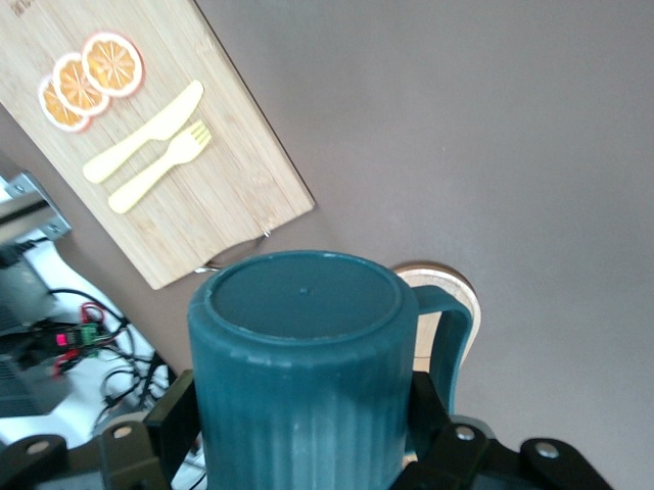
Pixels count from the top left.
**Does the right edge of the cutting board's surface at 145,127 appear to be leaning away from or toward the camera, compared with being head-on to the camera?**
toward the camera

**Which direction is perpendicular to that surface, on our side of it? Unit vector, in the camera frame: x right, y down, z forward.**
[-0.12, 0.42, -0.90]

